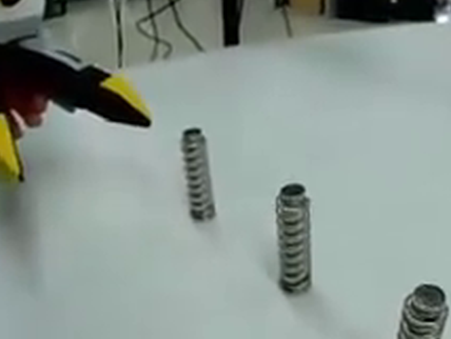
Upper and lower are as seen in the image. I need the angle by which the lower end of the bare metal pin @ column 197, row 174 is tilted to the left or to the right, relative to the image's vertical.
7 degrees right

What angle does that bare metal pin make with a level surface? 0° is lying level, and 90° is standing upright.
87 degrees

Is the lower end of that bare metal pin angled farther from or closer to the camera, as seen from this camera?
farther

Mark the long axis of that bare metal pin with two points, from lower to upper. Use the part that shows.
column 203, row 220 and column 192, row 129

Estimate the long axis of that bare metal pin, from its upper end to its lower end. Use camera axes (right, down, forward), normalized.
x=0.08, y=0.86, z=0.51

